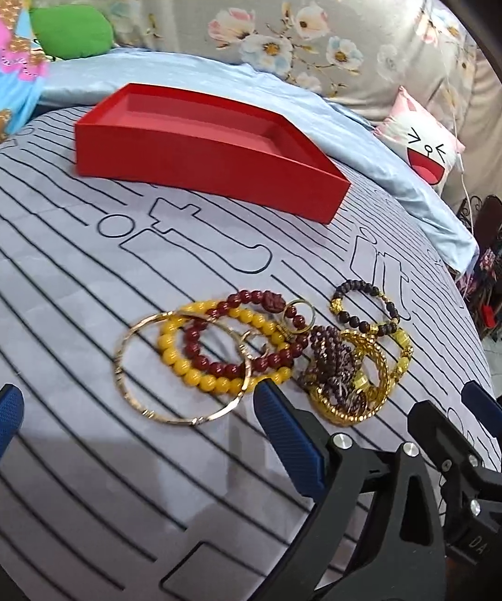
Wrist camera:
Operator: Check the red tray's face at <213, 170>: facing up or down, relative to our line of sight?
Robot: Down.
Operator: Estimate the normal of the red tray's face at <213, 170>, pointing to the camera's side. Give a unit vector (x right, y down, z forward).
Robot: x=0.13, y=0.80, z=-0.58
